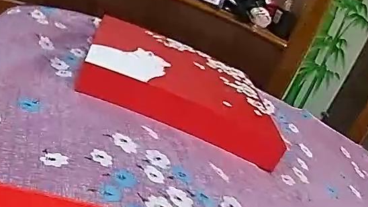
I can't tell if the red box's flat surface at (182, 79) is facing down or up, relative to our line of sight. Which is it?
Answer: up
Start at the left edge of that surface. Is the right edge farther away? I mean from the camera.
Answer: yes
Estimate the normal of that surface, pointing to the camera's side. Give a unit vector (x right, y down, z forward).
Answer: x=0.43, y=-0.83, z=-0.35
